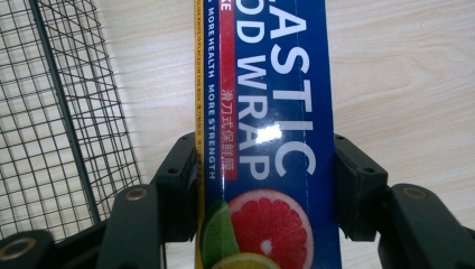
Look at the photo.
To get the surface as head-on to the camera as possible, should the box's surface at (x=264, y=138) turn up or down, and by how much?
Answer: turn it down by 9 degrees
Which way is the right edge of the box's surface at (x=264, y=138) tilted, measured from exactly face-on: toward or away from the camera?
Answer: away from the camera
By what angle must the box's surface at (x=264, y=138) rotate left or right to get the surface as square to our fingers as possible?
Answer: turn it left by 7 degrees
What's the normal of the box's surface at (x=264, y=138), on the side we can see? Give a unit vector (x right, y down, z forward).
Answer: x=0.11, y=-0.17, z=-0.98
